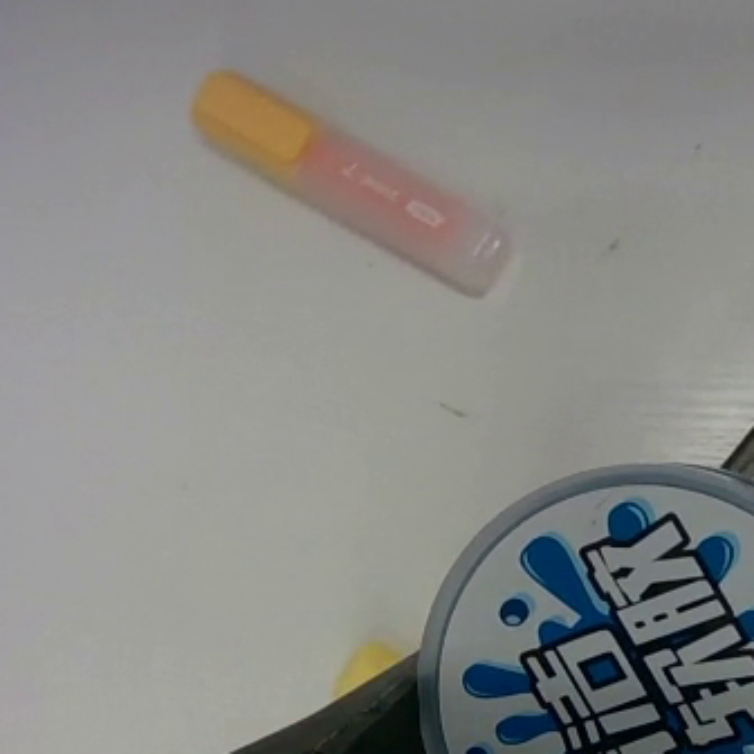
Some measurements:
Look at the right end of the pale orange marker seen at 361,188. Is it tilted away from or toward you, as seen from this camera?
toward
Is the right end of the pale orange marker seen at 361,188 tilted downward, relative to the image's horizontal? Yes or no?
yes
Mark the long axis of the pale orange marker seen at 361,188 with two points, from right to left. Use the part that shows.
501,269 and 198,93
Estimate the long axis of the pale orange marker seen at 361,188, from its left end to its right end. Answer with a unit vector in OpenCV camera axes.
(0.80, 0.47, -0.37)
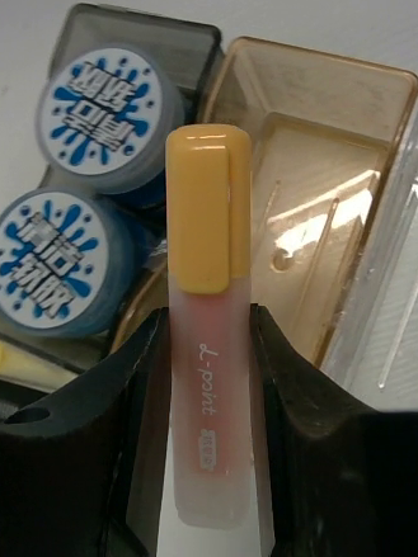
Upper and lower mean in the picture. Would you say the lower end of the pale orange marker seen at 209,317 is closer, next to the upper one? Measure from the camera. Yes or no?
no
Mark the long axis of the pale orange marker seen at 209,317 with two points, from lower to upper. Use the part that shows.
209,527 and 208,124
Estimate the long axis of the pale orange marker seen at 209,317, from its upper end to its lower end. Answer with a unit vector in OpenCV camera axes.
(0.00, 0.97, 0.25)
